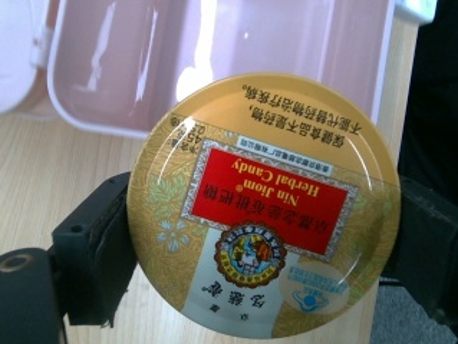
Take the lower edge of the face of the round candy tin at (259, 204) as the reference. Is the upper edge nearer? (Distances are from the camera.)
Yes.
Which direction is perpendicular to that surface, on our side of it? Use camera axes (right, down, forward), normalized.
[-0.01, 0.14, -0.99]
